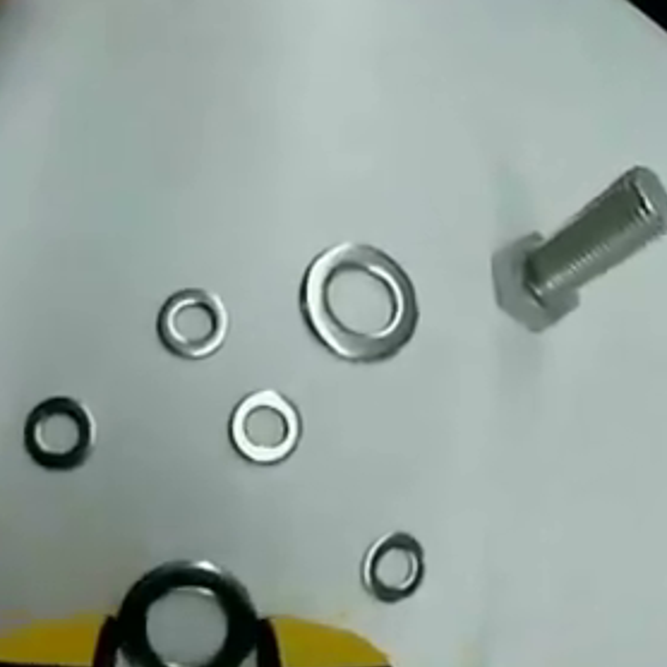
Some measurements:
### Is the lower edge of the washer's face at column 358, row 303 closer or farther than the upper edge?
closer

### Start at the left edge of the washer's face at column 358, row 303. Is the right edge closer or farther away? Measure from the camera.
farther away

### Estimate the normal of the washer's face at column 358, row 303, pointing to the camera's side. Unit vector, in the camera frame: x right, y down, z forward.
(0.30, -0.33, -0.90)

